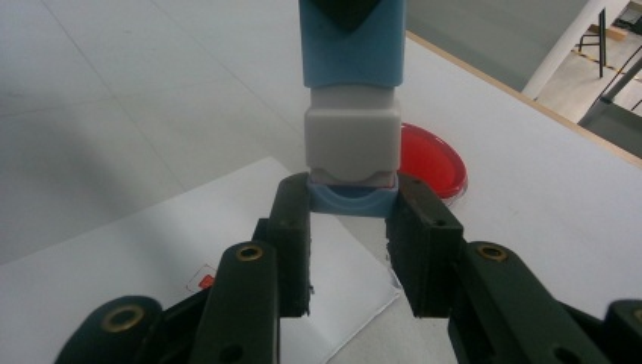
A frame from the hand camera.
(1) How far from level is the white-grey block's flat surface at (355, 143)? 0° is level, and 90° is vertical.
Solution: 79°
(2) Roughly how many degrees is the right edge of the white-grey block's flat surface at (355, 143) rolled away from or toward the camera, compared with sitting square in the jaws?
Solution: toward the camera by 4°
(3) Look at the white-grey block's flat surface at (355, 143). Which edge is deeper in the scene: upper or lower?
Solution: the lower edge
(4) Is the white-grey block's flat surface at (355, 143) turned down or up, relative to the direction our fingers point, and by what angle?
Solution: down by 14°
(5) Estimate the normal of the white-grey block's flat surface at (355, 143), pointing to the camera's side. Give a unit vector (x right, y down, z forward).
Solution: [-0.07, 0.52, -0.85]
